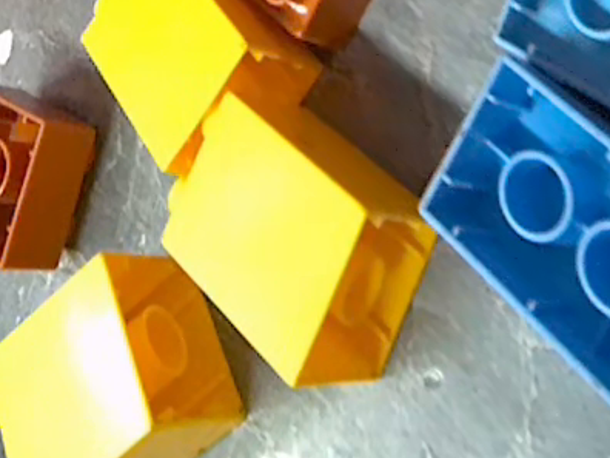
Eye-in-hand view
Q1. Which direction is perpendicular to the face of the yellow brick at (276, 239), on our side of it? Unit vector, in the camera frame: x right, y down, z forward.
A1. x=-0.53, y=-0.03, z=-0.85

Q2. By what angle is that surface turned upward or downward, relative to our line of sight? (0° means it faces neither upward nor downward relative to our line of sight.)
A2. Upward by 2 degrees

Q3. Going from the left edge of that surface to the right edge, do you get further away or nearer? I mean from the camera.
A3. Nearer

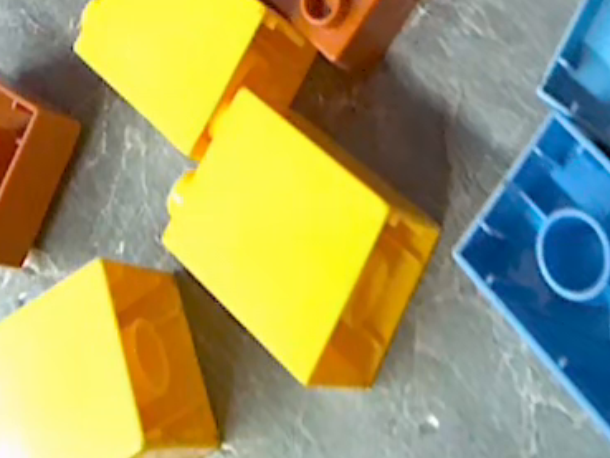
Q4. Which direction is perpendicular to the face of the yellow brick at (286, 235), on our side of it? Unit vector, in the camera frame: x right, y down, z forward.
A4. x=-0.40, y=-0.10, z=-0.91

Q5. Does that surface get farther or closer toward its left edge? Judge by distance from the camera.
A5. Farther

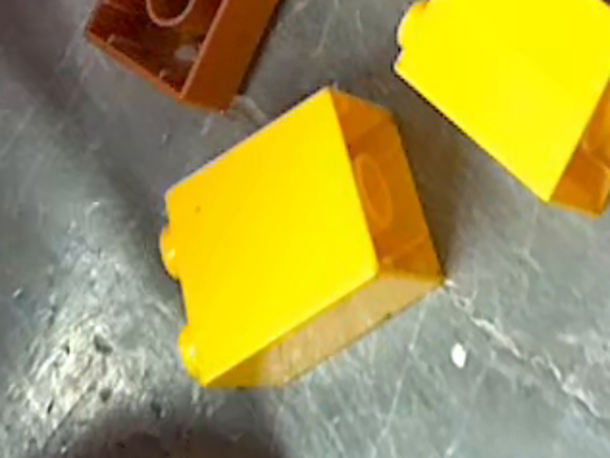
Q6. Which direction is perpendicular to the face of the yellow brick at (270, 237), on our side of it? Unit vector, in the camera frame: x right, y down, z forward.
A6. x=-0.46, y=-0.09, z=-0.88

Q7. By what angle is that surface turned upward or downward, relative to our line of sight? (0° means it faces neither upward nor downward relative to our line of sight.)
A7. Upward by 6 degrees

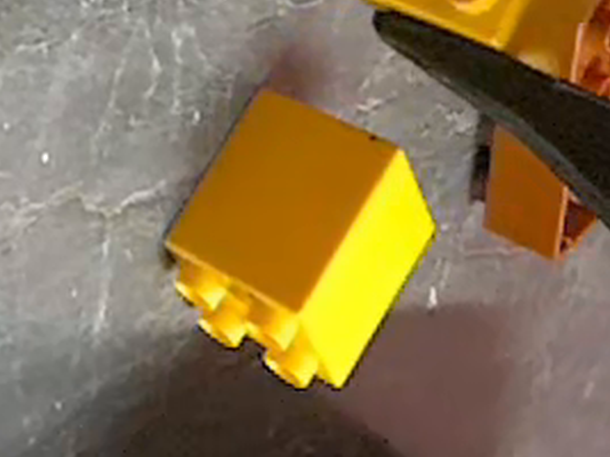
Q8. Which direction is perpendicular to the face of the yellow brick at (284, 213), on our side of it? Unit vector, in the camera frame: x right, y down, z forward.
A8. x=-0.26, y=-0.36, z=-0.90

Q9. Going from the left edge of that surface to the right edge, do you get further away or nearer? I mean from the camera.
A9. Nearer

